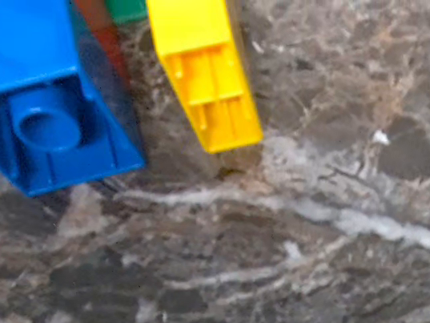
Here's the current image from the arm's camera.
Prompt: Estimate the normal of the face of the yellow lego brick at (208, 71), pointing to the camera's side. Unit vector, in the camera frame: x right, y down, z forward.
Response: (0.08, 0.81, -0.58)

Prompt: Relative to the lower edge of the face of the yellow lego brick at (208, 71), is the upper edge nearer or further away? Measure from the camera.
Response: Nearer.

